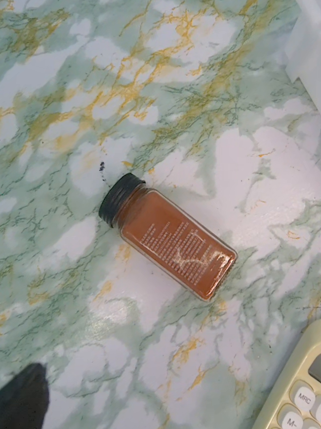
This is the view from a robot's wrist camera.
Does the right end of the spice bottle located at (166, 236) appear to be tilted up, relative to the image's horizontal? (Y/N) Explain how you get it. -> Ends: right (221, 282); left (110, 189)
Result: N
